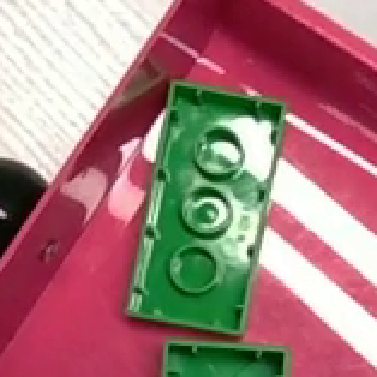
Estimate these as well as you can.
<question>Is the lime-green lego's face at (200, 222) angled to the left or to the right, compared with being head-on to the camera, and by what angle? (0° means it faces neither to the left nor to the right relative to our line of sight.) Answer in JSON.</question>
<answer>{"direction": "right", "degrees": 4}</answer>
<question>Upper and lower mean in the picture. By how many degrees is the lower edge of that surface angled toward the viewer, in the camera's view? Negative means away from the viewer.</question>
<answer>5</answer>
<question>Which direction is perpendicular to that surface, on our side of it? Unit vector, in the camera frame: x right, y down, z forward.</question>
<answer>(0.06, -0.12, -0.99)</answer>
